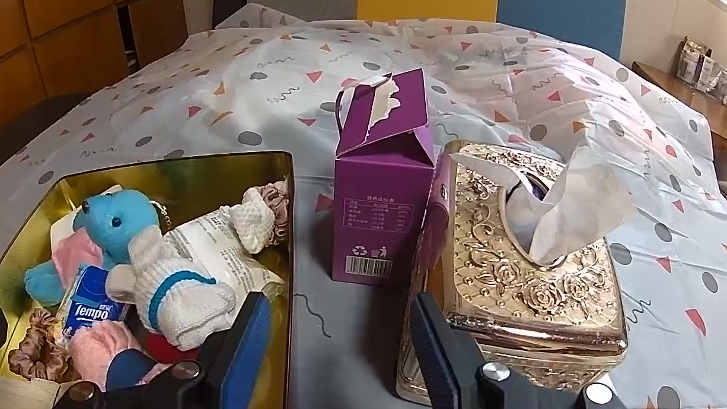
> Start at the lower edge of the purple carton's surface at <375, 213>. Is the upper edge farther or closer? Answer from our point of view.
Closer.
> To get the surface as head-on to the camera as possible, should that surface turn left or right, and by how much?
Turn it right by 3°.
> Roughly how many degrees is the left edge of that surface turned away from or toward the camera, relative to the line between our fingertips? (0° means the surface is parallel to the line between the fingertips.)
Away by 7°.
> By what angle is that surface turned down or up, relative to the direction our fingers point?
Down by 25°.
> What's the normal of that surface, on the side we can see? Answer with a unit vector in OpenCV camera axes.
[-0.07, 0.64, -0.76]
